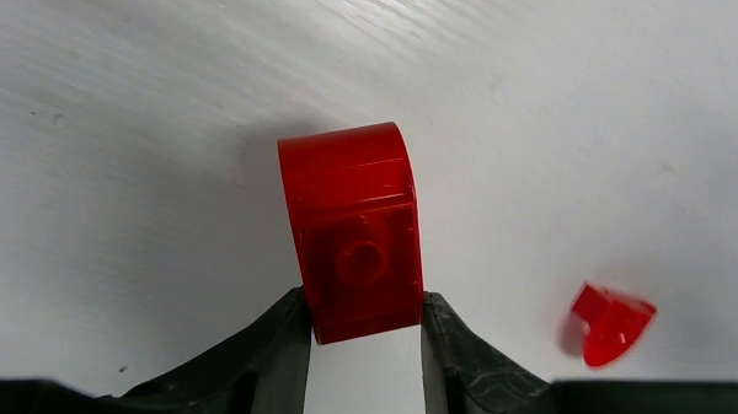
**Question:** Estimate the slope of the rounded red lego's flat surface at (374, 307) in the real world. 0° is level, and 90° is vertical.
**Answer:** 6°

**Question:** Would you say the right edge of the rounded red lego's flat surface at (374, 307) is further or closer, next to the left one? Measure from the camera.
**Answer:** further

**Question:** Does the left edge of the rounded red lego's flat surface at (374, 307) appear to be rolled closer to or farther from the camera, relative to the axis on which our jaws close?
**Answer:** closer

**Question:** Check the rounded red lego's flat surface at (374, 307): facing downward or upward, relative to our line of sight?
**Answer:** down

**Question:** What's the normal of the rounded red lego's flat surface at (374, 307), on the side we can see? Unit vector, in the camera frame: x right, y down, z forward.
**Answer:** x=0.17, y=0.36, z=-0.92

